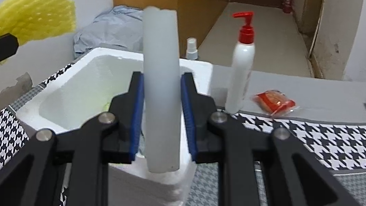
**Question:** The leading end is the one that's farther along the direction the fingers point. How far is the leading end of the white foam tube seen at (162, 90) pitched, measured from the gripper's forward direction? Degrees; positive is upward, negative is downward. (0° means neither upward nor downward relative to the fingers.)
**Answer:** 59

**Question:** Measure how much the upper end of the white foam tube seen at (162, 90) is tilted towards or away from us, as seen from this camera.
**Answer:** Towards us by 2°.

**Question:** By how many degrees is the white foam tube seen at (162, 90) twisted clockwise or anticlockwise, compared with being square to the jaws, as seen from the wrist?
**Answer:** 0°.

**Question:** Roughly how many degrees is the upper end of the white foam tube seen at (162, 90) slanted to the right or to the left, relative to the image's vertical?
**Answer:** 0°.

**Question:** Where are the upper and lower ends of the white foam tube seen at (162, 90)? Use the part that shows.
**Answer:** (161, 6) and (162, 173)

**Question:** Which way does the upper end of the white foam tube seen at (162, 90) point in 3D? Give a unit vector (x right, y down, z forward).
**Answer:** [-0.01, -1.00, -0.09]

